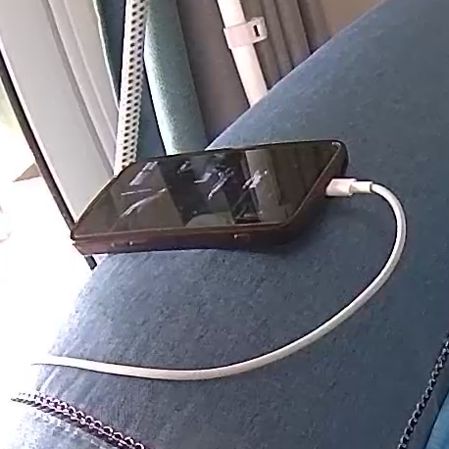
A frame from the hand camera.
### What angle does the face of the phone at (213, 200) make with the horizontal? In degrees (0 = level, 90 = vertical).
3 degrees

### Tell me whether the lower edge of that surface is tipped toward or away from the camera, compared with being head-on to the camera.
Toward

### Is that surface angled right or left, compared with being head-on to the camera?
Left

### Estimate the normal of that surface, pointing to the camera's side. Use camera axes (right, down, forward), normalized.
x=-0.36, y=-0.78, z=-0.51

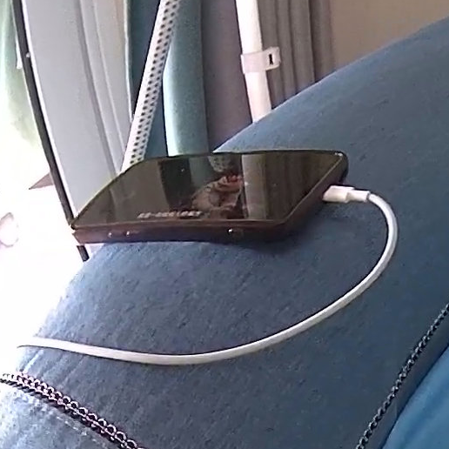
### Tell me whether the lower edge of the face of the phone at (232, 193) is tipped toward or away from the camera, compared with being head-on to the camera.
Toward

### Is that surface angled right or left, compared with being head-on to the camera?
Left

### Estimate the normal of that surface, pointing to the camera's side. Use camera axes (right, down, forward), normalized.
x=-0.26, y=-0.83, z=-0.49

